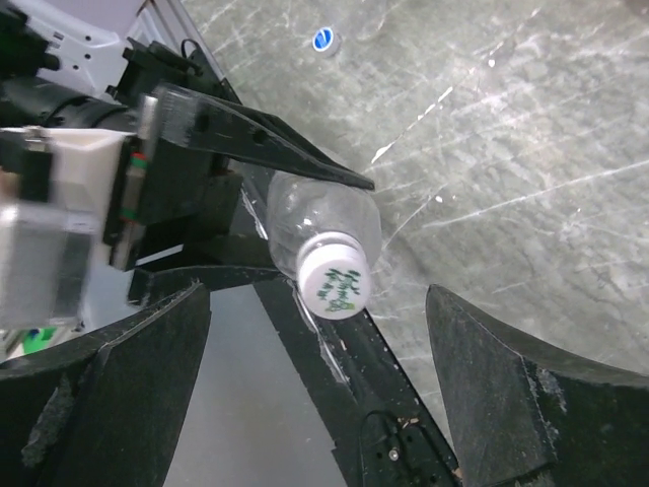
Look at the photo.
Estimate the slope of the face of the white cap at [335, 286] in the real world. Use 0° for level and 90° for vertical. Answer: 42 degrees
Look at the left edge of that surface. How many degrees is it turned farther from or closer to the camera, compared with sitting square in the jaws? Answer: Closer to the camera by 4 degrees
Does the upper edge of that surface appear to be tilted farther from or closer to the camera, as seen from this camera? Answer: Closer to the camera
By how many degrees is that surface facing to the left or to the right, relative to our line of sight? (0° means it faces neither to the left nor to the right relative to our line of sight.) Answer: To the right by 4 degrees
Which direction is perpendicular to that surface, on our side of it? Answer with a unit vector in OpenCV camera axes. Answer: (0.04, 0.35, -0.94)
